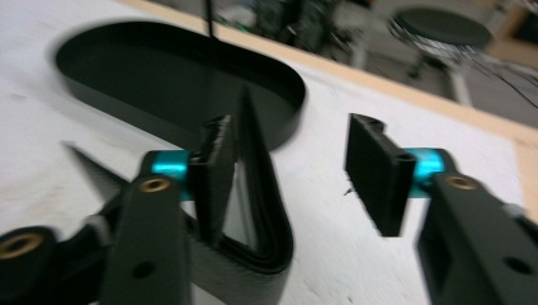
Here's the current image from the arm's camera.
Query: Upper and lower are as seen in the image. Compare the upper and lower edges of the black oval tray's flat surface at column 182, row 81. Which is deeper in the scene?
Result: The upper edge.
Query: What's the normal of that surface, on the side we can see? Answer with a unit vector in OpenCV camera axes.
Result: [0.08, -0.68, -0.73]
